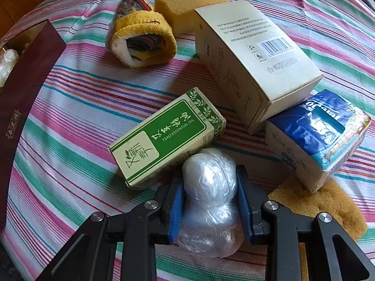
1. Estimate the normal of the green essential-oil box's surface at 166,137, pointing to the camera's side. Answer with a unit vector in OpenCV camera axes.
(-0.10, -0.32, -0.94)
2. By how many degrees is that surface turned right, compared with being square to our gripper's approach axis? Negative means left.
1
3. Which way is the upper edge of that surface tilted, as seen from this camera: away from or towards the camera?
Away from the camera.
